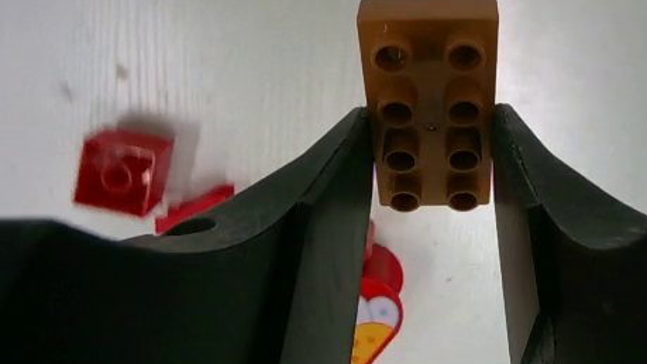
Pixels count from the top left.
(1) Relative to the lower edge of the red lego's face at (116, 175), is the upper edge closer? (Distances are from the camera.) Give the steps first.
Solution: Normal (right, down, forward): [-0.02, 0.35, -0.94]
Result: Yes.
